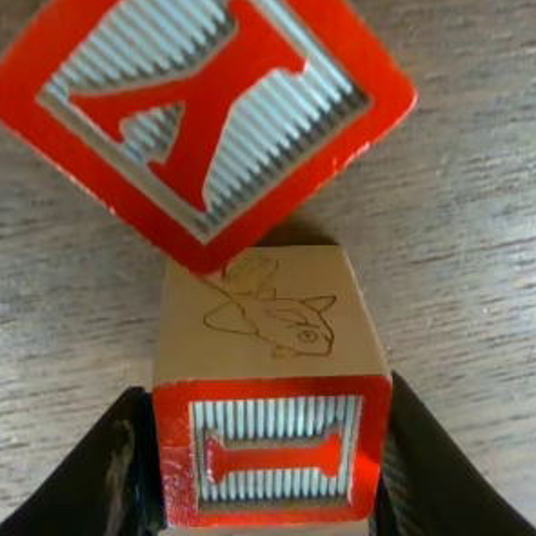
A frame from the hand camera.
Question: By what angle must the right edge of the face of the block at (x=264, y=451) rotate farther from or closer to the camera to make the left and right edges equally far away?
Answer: Turn it 4° closer to the camera

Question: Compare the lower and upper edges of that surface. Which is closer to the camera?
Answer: Upper

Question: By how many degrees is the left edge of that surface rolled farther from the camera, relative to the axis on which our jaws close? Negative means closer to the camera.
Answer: -2

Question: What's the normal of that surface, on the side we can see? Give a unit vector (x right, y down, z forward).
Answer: x=0.06, y=0.49, z=-0.87

